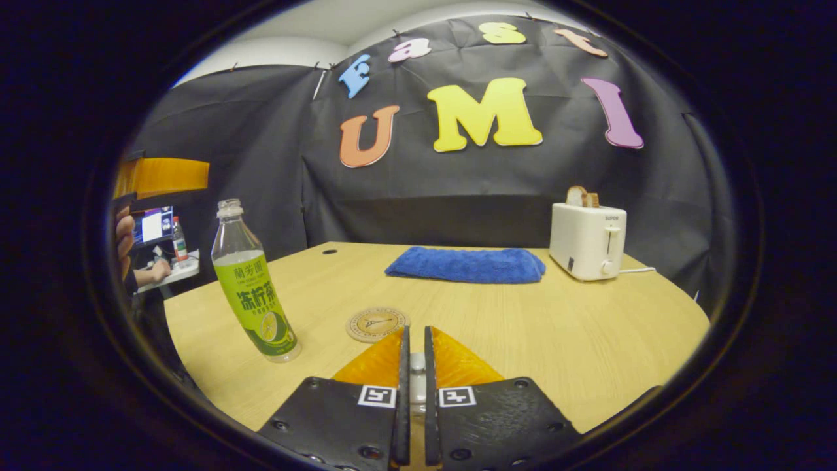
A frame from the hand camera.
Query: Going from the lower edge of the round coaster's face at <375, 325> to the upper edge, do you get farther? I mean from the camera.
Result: yes
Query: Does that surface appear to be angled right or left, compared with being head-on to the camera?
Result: left
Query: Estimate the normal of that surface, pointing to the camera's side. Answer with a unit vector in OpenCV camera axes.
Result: [-0.10, -0.98, -0.20]
